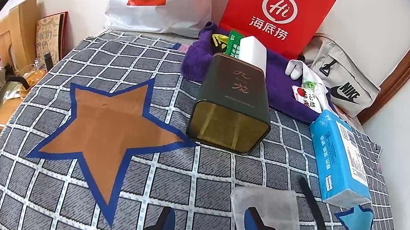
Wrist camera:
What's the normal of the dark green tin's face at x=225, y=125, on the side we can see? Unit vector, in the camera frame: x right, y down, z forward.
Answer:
[-0.17, 0.67, -0.72]
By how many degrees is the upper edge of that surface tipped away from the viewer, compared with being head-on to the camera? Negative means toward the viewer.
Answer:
-46
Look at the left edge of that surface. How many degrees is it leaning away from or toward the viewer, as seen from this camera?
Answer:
away by 9 degrees
